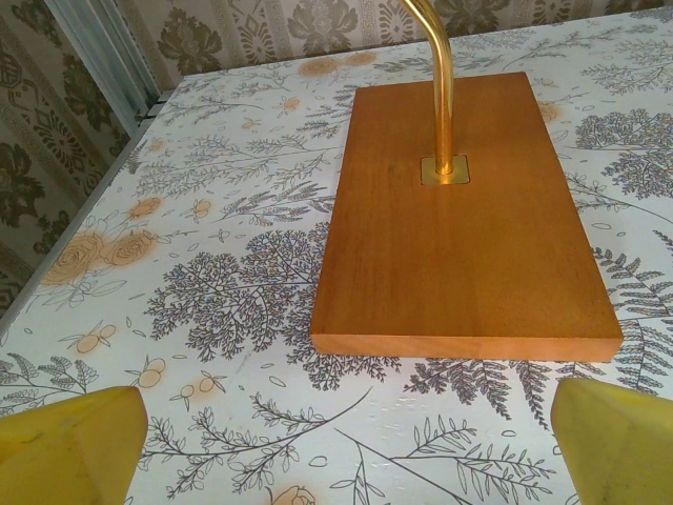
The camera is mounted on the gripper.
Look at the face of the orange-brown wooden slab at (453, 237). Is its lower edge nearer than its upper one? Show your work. Normal (right, down, forward): [-0.18, -0.66, -0.73]
Result: yes
